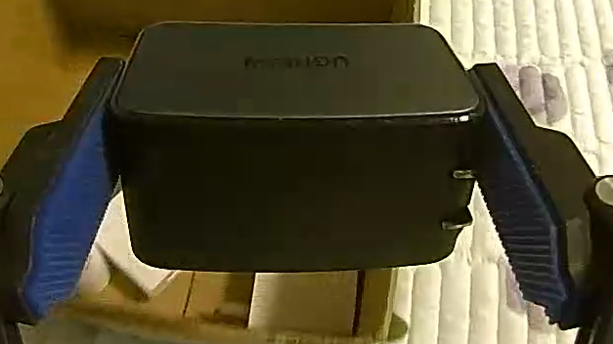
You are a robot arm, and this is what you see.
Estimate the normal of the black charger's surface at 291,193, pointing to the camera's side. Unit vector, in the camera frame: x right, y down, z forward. [0.00, 0.69, -0.72]
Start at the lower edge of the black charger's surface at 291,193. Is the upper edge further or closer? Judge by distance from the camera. Closer
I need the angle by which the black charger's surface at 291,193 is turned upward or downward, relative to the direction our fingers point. Downward by 4 degrees
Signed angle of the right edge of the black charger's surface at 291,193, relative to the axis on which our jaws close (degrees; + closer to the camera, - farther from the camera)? 1
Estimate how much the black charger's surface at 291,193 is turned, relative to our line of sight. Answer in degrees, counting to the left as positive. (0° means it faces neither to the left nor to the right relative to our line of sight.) 2
